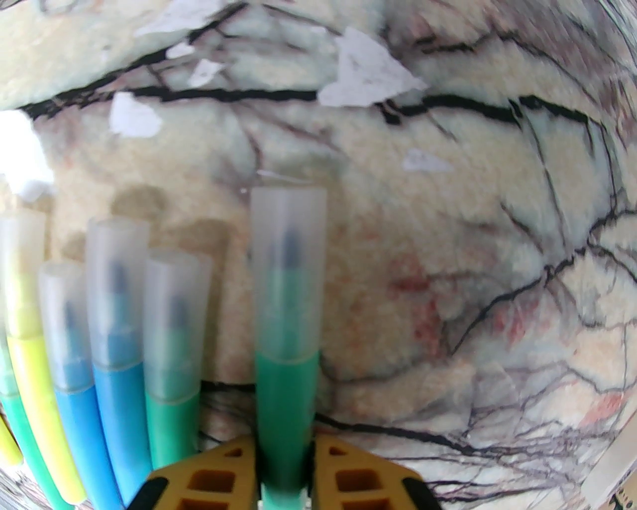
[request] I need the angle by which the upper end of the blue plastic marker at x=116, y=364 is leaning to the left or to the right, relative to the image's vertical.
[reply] 5° left
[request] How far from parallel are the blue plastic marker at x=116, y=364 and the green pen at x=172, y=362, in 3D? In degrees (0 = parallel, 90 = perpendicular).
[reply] 4°
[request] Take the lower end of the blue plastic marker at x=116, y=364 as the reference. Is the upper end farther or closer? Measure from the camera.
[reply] closer
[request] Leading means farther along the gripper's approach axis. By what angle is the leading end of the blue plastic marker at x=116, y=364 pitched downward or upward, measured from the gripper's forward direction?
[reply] 72° up
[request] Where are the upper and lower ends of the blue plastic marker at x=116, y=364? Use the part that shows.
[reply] x=115, y=217 and x=141, y=504
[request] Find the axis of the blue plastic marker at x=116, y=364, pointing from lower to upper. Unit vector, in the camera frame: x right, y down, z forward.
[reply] [0.14, -0.98, -0.14]
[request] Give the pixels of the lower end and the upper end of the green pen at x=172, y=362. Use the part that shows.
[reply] x=171, y=470 and x=183, y=250
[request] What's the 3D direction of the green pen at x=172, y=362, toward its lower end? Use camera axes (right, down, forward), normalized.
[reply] [-0.18, 0.98, 0.09]
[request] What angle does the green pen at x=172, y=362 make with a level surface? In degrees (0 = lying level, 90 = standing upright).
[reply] 9°
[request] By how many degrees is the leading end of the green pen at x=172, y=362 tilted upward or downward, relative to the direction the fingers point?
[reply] 69° up
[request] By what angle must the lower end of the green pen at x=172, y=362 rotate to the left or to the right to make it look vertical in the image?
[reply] turn it 3° right
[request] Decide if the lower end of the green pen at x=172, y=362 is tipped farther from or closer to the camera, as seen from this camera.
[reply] farther
